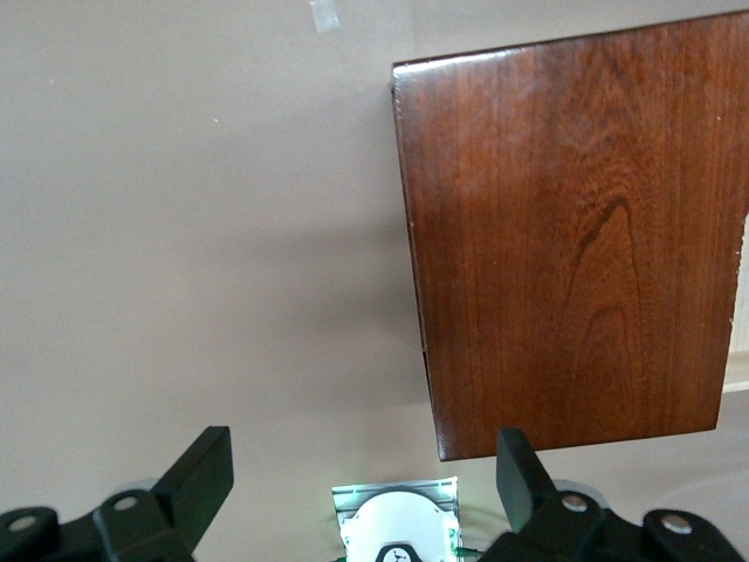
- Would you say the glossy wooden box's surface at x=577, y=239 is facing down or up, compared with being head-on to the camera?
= Down.
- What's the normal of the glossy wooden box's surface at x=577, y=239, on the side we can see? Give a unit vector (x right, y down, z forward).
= (-0.01, 0.34, -0.94)
